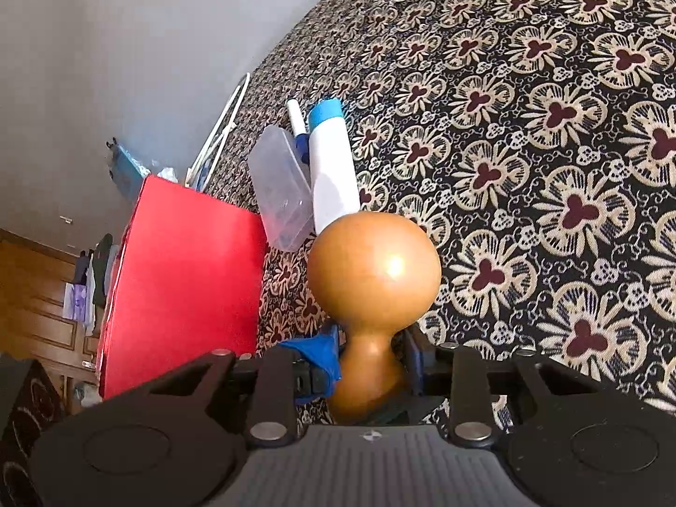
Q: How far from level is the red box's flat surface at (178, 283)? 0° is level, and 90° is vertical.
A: 89 degrees
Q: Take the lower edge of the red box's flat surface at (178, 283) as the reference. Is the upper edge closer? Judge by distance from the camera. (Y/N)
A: N
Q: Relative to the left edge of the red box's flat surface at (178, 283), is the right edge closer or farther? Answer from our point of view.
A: Farther
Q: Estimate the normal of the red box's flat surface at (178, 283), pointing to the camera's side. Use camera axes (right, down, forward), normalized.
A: [0.65, -0.26, -0.71]
